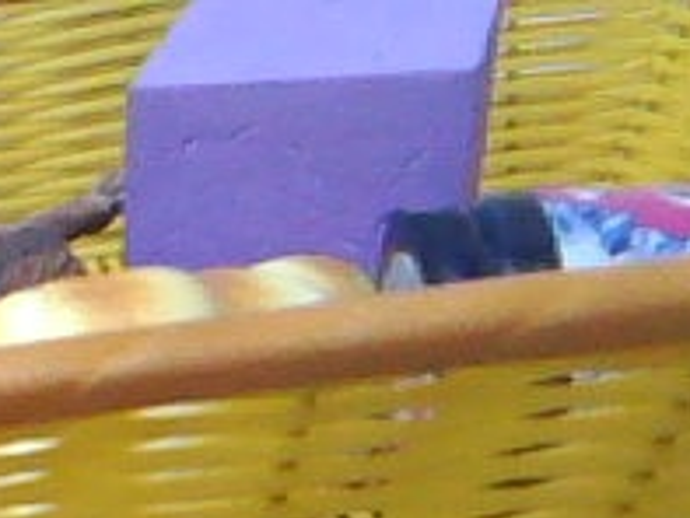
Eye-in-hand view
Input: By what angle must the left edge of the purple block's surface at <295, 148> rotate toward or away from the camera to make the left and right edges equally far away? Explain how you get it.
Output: Normal (right, down, forward): [-0.11, 0.28, -0.95]
Result: Turn it 8 degrees toward the camera
